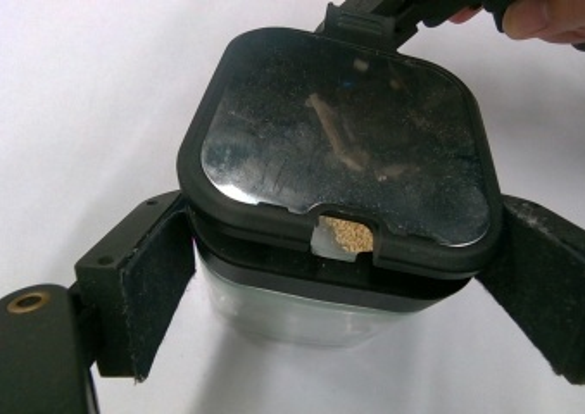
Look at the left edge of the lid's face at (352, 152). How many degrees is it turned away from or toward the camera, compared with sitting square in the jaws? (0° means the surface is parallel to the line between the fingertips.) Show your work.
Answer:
Normal (right, down, forward): x=0.15, y=-0.48, z=-0.86
Line between the fingertips: x=1.00, y=0.00, z=-0.01
Result: 9° toward the camera
